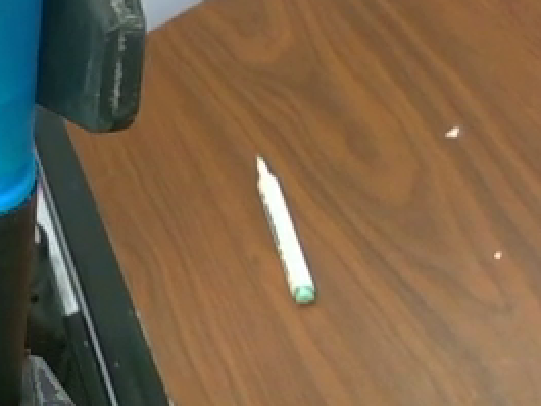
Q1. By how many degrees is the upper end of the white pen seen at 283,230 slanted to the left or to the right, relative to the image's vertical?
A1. 18° left.

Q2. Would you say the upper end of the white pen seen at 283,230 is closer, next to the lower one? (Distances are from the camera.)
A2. No.

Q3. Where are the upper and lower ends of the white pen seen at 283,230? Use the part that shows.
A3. 259,157 and 307,304

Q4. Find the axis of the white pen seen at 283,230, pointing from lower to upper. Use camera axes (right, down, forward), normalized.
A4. (-0.24, -0.75, 0.62)

